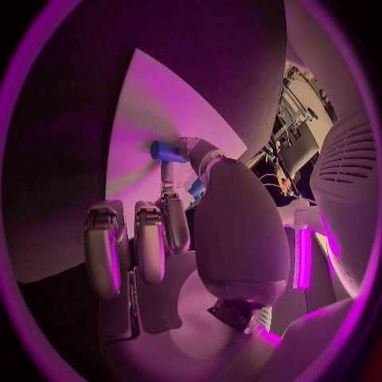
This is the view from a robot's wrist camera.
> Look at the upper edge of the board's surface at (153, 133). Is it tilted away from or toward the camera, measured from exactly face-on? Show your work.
Normal (right, down, forward): x=0.51, y=0.83, z=-0.23
Result: toward the camera
